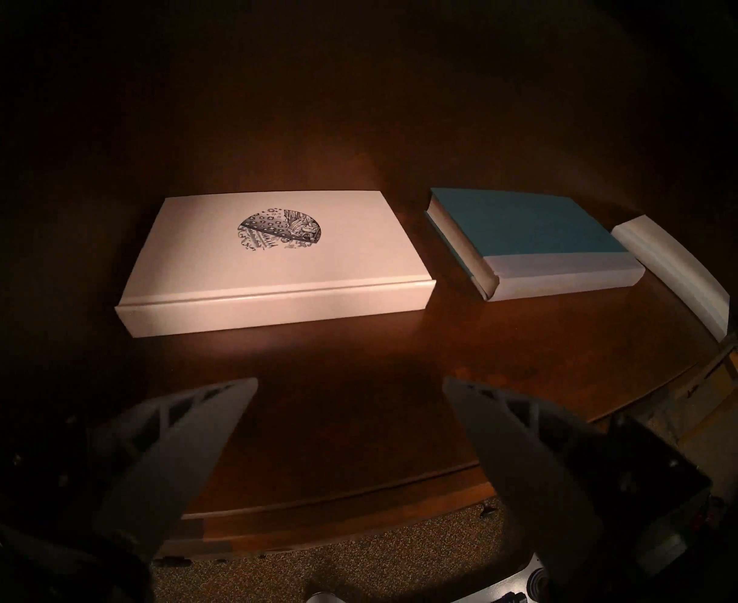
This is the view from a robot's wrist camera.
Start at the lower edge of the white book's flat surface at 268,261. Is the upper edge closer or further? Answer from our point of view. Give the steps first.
Normal (right, down, forward): [0.16, -0.68, -0.72]
Result: further
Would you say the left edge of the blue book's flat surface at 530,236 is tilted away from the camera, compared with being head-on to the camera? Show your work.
Normal (right, down, forward): [0.16, -0.66, -0.73]
Result: nope
